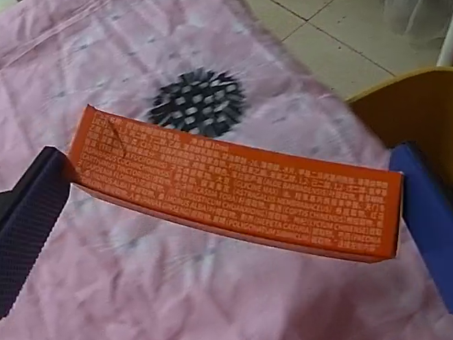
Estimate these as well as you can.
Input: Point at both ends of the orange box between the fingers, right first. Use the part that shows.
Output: [402, 223] and [72, 143]
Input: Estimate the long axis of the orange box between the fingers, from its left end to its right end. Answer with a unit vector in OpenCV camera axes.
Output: [0.96, 0.24, -0.13]
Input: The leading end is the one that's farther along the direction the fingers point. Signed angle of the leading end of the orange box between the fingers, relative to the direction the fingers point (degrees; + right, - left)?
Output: -75
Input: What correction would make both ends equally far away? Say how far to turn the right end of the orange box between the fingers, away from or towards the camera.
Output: turn it away from the camera by 7°
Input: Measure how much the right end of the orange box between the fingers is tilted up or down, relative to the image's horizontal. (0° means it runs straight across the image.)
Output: down by 14°
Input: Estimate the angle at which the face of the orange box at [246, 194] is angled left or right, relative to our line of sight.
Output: left by 1°
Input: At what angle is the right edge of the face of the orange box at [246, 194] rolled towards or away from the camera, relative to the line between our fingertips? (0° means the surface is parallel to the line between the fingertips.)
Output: towards by 4°
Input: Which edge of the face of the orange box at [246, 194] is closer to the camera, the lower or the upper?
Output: lower
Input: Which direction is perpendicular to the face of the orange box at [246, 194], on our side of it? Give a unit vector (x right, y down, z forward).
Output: [-0.06, -0.27, -0.96]
